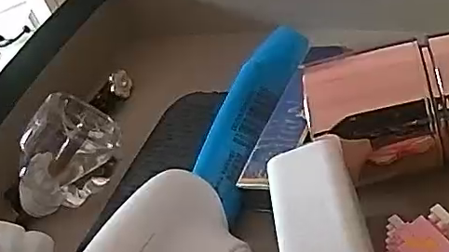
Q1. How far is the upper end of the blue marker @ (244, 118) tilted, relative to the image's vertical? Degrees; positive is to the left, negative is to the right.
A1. -26

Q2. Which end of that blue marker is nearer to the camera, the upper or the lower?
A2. The lower end

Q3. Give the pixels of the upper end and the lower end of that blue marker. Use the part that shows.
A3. (291, 27) and (203, 211)

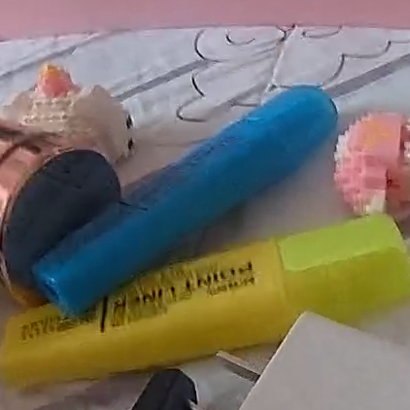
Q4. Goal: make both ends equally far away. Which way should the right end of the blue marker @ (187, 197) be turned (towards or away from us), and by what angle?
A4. Turn it towards us by 28 degrees

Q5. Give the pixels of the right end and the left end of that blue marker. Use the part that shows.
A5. (332, 100) and (46, 300)

